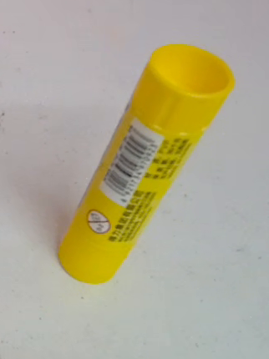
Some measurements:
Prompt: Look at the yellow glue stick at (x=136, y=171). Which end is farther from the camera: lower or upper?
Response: The lower end.

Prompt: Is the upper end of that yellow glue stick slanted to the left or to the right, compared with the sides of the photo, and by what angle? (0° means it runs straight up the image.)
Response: 28° to the right.

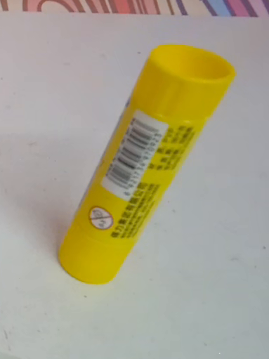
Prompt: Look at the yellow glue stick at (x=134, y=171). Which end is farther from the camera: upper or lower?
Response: The lower end.

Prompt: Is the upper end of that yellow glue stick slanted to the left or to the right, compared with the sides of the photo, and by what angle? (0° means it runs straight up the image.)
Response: 27° to the right.

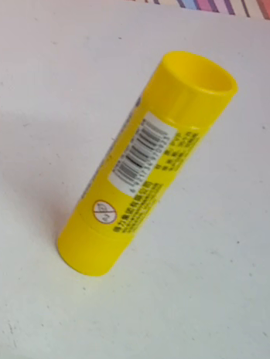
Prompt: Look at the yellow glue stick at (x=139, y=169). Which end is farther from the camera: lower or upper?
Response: The lower end.

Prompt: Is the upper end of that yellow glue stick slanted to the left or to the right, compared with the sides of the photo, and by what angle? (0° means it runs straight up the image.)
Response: 33° to the right.

